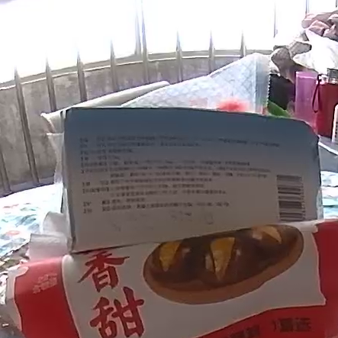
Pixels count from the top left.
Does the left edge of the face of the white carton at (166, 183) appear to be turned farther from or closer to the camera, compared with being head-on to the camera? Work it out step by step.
Normal (right, down, forward): x=0.33, y=-0.23, z=-0.92
Result: Closer to the camera.

